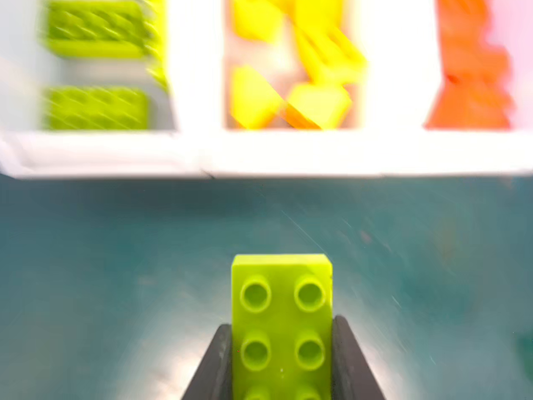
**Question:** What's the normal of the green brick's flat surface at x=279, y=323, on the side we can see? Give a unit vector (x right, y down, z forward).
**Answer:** [0.01, 0.01, -1.00]

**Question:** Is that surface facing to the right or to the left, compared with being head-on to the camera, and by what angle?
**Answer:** to the right by 3°

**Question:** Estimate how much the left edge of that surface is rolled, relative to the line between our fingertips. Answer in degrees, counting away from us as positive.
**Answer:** -1

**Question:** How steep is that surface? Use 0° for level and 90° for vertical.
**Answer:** 5°

